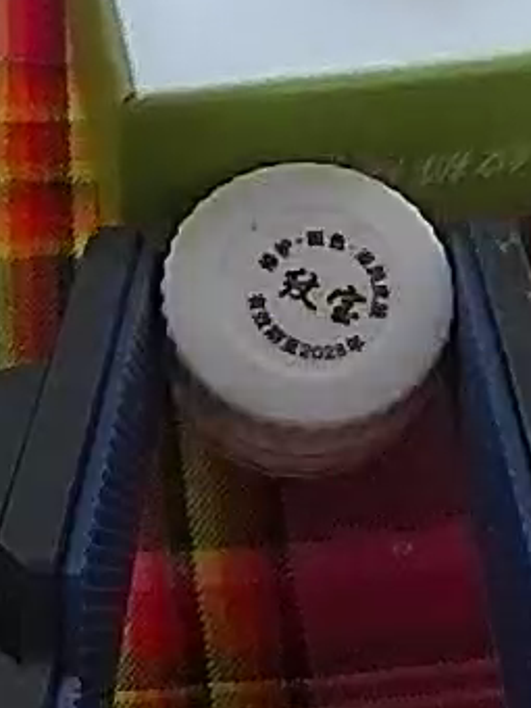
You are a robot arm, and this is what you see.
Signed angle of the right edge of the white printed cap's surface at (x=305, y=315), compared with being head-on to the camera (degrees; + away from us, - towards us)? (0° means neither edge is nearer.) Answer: 1
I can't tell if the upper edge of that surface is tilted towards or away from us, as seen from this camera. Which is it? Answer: Away.
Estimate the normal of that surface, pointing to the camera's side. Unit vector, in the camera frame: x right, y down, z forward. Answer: x=-0.01, y=-0.43, z=-0.90
